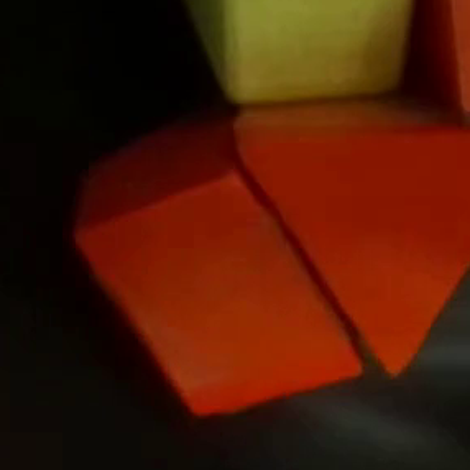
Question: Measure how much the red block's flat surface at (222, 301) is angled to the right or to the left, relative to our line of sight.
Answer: 4° to the left

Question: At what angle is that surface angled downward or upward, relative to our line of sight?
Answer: 29° downward

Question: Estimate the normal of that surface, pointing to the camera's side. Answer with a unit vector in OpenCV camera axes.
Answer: (-0.05, 0.44, -0.90)

